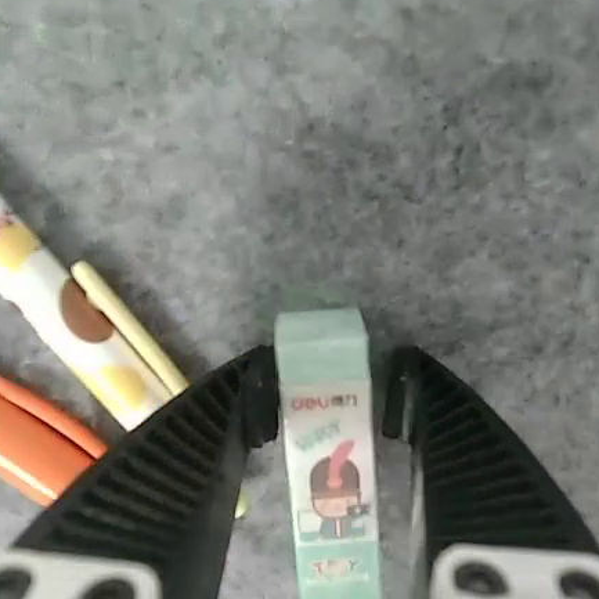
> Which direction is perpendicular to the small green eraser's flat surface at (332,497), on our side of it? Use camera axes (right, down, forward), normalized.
[-0.03, 0.35, -0.94]
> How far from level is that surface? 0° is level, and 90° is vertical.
2°.
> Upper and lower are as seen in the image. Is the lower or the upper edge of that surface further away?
Lower.
